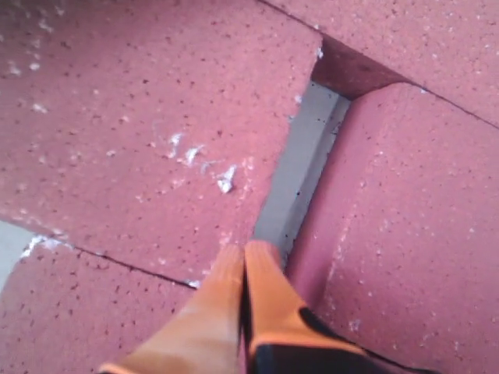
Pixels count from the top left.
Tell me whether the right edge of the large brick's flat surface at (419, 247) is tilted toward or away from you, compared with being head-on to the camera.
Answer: Away.
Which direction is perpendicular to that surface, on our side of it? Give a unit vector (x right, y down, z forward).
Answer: x=0.21, y=0.02, z=-0.98
